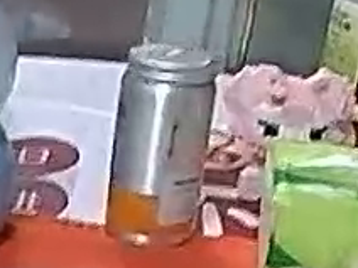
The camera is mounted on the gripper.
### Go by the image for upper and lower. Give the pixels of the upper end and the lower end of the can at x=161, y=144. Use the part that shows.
x=173, y=43 and x=150, y=246

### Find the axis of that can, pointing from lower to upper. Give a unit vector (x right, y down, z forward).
[0.10, -0.96, -0.27]

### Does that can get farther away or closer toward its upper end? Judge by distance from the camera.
closer

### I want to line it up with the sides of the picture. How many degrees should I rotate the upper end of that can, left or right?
turn it 7° left

